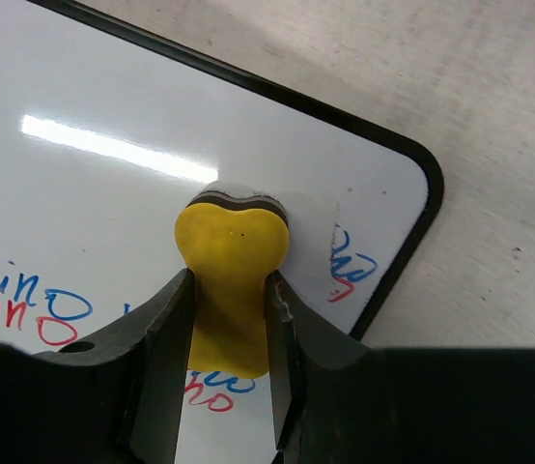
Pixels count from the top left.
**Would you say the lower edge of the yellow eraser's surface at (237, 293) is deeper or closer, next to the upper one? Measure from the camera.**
deeper

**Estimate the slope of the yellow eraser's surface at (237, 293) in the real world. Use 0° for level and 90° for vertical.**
32 degrees

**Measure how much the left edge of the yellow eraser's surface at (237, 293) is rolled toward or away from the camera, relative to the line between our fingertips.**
away by 5 degrees

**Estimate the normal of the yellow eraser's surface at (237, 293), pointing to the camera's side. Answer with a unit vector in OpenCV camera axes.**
[-0.04, 0.38, -0.92]

